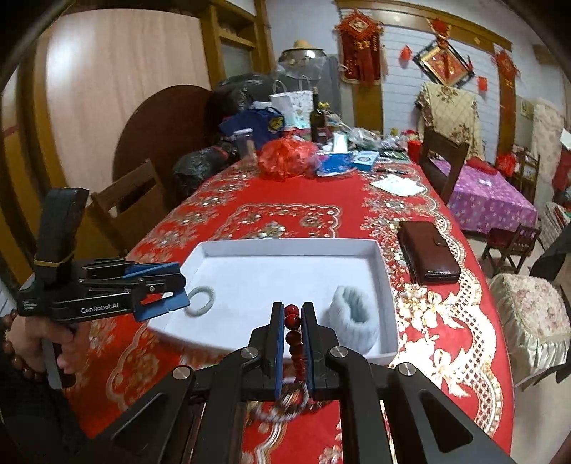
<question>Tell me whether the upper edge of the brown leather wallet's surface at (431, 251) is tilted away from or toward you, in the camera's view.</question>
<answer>Away.</answer>
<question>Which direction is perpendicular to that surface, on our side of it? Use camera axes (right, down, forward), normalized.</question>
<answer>[-0.14, -0.83, -0.54]</answer>
